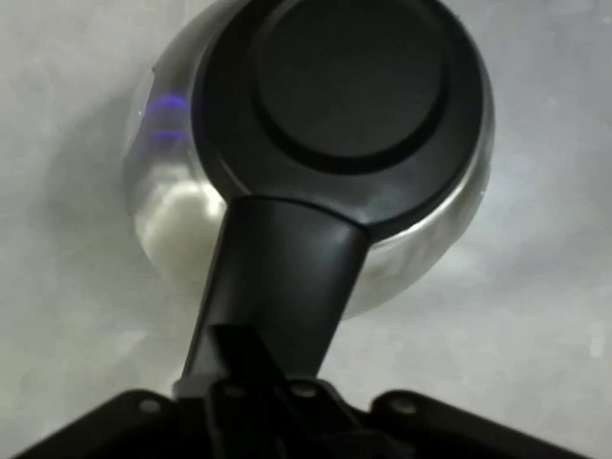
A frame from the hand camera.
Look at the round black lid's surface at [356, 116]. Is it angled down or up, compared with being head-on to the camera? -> Up.
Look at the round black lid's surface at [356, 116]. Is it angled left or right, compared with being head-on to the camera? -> Right.
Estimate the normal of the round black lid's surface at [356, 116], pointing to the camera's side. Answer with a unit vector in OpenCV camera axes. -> [0.21, -0.16, -0.97]
